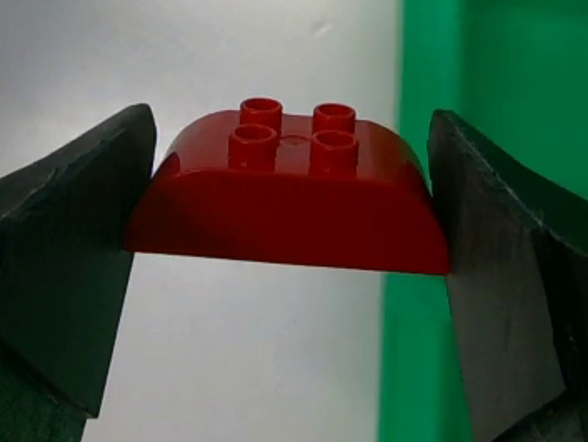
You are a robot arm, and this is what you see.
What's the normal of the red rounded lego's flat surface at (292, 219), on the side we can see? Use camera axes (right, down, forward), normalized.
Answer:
[-0.07, 0.46, -0.89]
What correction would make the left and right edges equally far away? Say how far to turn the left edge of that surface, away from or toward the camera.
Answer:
turn it toward the camera by 5 degrees
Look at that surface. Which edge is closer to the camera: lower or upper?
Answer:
upper
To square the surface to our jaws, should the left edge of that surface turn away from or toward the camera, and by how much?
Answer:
turn it toward the camera by 2 degrees
